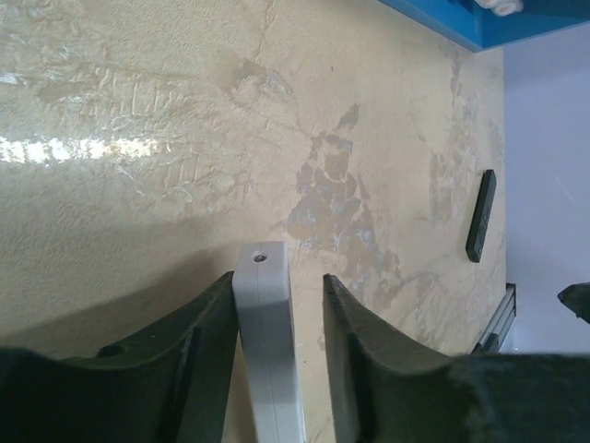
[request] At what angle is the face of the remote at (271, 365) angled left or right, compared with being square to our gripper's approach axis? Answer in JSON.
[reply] {"direction": "right", "degrees": 5}
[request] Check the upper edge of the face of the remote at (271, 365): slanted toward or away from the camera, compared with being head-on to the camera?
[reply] Toward.
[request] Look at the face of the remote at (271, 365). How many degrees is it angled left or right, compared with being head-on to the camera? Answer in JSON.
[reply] {"direction": "right", "degrees": 2}
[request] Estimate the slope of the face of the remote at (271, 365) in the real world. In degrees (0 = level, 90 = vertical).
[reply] 48 degrees.
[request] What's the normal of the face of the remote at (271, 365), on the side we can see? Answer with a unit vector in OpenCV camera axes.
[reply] x=0.08, y=0.36, z=-0.93
